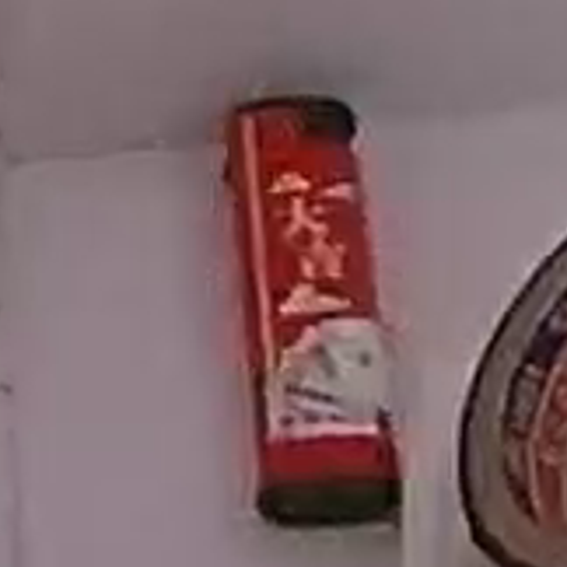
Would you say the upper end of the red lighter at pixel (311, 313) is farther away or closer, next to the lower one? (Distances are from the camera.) Farther away.
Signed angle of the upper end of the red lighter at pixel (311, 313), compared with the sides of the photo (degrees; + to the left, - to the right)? 5
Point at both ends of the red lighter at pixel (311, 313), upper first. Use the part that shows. (291, 96) and (331, 529)
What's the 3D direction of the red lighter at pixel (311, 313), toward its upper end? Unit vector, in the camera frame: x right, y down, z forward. [-0.06, -0.72, 0.69]
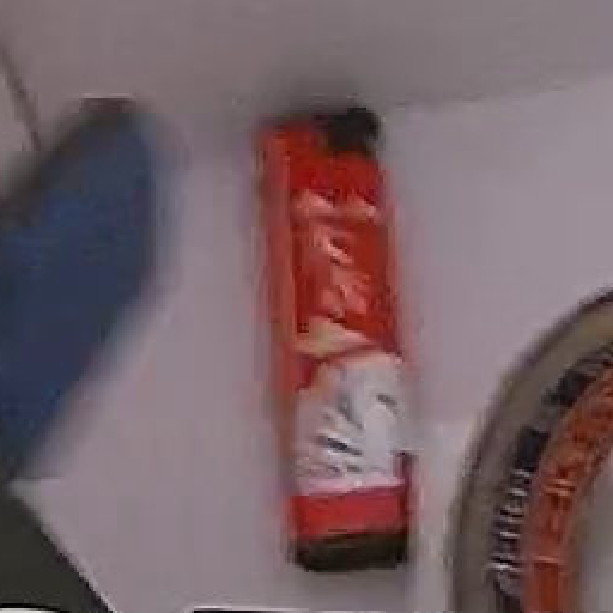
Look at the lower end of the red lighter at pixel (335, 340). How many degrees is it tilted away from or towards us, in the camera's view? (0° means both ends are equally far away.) Towards by 32°.
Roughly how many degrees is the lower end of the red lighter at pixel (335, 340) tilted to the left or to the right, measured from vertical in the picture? Right by 5°.
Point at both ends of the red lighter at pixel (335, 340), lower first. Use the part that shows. (355, 568) and (318, 110)
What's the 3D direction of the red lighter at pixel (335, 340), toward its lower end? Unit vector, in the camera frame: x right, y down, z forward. [0.05, 0.84, -0.54]
